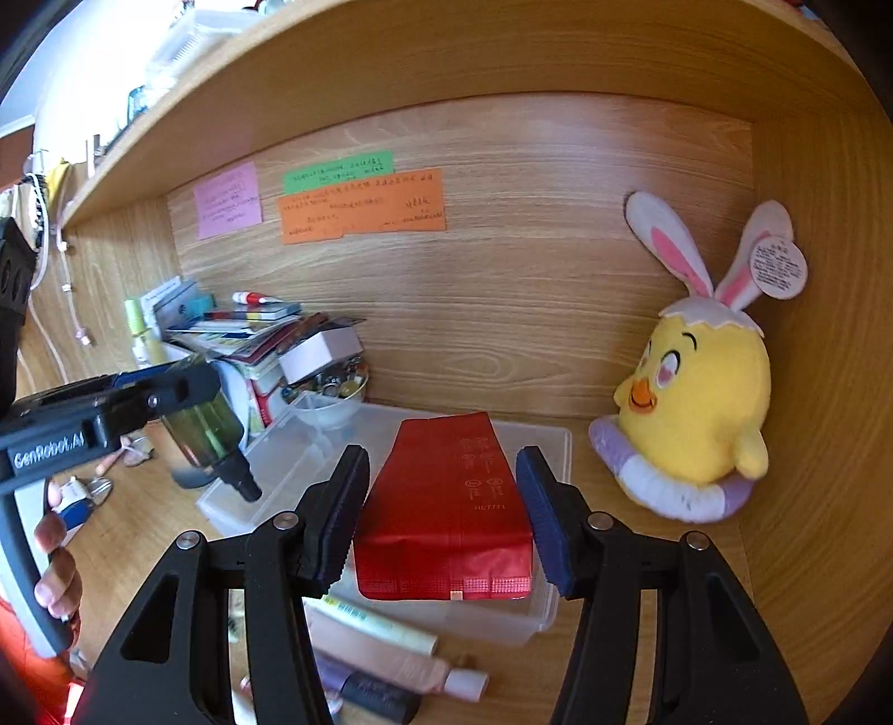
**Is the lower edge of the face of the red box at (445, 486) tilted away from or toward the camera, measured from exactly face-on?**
toward the camera

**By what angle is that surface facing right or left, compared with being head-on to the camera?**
left by 7 degrees

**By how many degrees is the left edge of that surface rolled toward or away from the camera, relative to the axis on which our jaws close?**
away from the camera by 4 degrees

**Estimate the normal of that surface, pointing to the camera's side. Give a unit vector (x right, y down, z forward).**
(-0.06, -0.99, -0.15)

